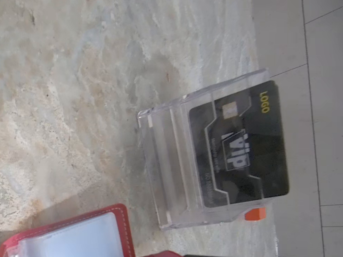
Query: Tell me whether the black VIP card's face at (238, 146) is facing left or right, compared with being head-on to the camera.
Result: right
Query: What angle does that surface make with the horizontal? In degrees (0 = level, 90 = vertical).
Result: 58 deg
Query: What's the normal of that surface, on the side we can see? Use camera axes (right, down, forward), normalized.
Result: [0.17, -0.09, -0.98]
